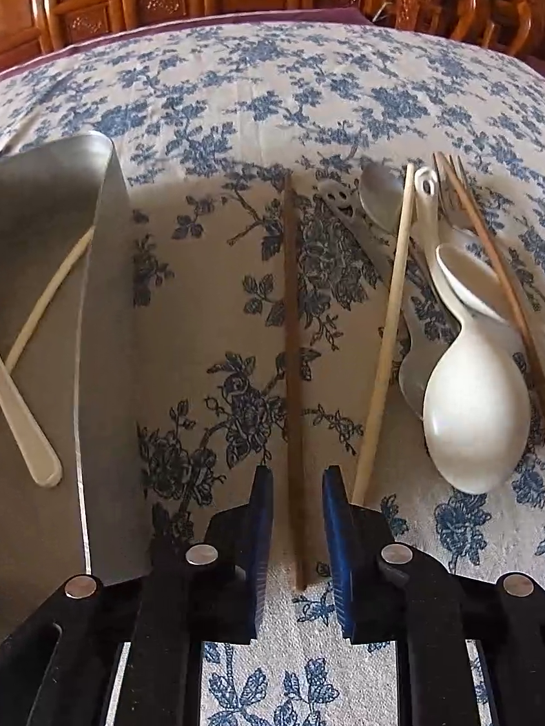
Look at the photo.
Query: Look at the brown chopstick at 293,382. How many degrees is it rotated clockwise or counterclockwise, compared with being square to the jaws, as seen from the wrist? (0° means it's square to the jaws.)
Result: Counterclockwise by 2 degrees.
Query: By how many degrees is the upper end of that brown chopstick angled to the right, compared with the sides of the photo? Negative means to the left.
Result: -1
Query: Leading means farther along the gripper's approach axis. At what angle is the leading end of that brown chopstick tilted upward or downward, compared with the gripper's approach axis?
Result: Upward by 50 degrees.
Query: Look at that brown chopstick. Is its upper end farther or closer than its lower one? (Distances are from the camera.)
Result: Farther.
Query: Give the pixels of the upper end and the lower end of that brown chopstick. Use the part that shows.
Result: 288,172 and 299,592
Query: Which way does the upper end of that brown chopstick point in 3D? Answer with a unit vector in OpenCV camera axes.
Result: [0.00, -0.89, 0.45]
